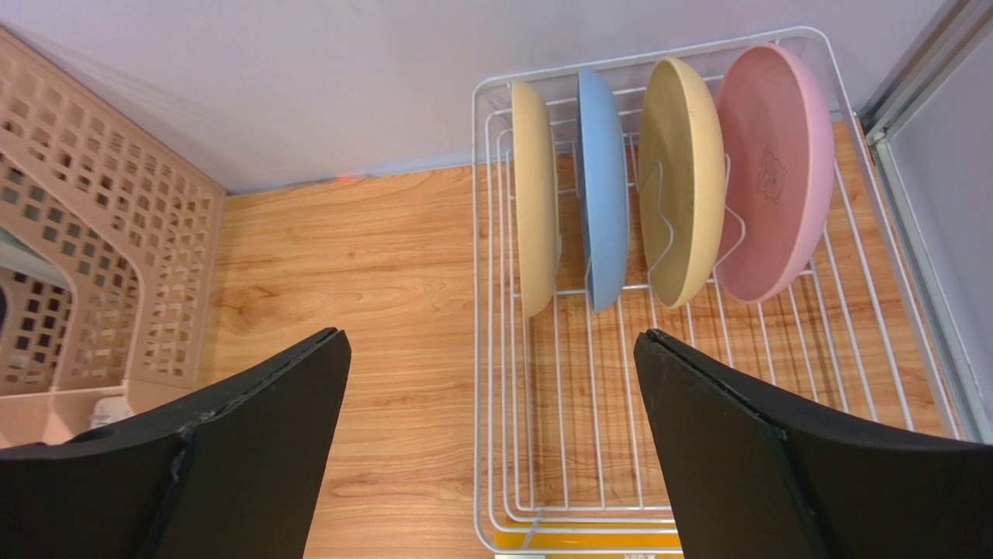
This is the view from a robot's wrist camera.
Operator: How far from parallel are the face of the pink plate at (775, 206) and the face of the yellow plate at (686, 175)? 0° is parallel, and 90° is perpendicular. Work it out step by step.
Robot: Normal (right, down, forward): (-0.99, -0.07, 0.12)
Other normal: (-0.99, 0.04, 0.13)
Result: 6 degrees
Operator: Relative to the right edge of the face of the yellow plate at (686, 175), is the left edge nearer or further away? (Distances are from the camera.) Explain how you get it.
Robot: Normal (right, down, forward): (-0.99, 0.04, 0.13)
Result: Further away
